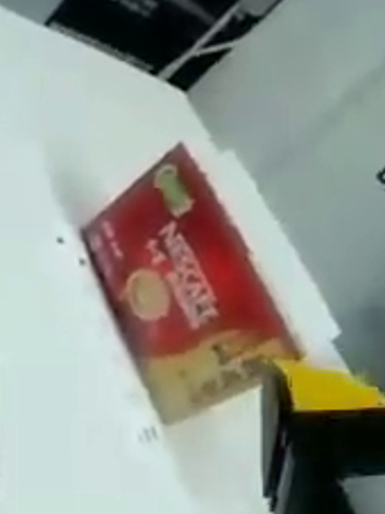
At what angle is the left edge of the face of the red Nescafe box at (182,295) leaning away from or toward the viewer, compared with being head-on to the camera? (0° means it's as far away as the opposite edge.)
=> 35° away from the viewer
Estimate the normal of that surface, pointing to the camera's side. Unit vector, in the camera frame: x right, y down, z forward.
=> x=-0.55, y=0.01, z=-0.84
